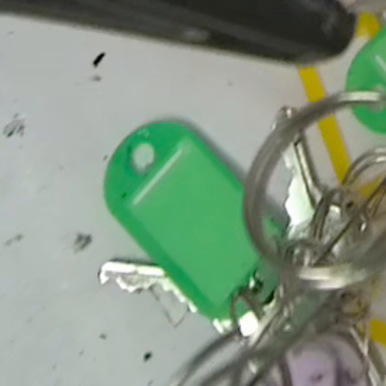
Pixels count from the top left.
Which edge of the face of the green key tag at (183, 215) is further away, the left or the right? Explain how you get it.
Normal (right, down, forward): x=-0.21, y=-0.02, z=-0.98
Result: left
